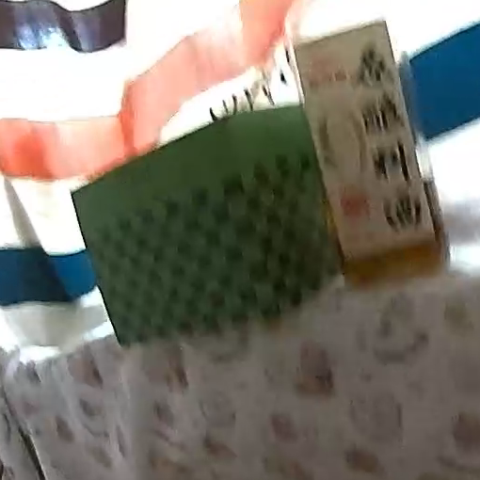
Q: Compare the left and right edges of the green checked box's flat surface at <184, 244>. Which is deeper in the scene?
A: left
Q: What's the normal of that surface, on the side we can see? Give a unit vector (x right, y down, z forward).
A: [-0.58, 0.27, -0.76]
